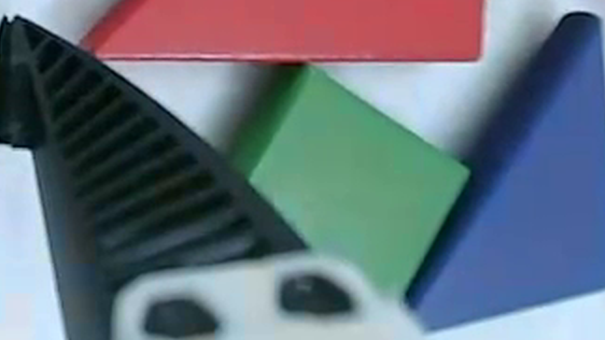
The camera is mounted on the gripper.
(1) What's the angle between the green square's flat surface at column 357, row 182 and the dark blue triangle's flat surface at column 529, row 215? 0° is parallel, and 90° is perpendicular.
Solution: 1°
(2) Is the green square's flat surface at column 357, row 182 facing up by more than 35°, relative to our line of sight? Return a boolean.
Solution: false
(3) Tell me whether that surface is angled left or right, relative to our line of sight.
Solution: right
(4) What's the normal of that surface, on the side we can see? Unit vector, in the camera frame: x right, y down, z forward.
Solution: (0.46, 0.28, -0.84)
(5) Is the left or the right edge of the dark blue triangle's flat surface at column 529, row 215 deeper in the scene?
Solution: right
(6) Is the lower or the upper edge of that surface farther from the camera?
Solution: lower
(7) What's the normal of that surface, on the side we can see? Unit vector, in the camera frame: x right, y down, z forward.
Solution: (0.47, 0.27, -0.84)
